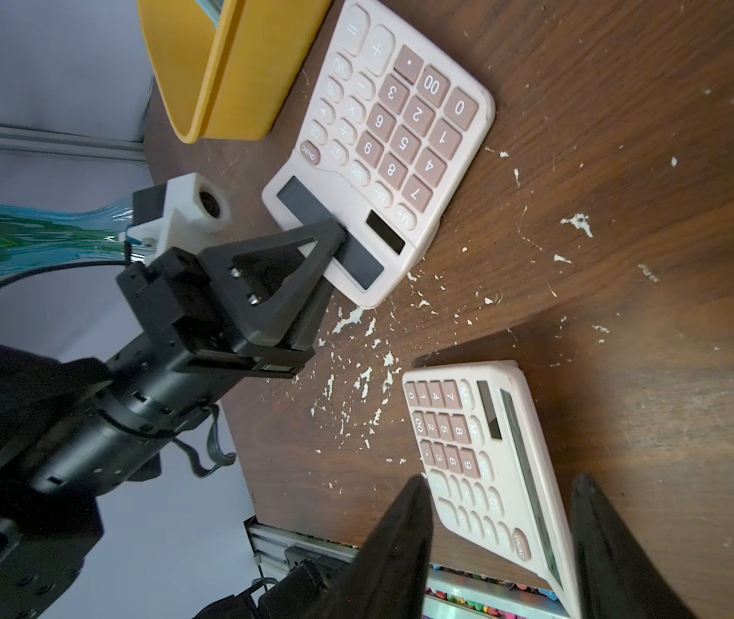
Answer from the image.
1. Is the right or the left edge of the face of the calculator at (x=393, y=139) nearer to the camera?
The right edge.
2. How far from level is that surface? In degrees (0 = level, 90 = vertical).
11 degrees.
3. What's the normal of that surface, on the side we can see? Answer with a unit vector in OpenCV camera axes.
(-0.72, 0.14, -0.68)
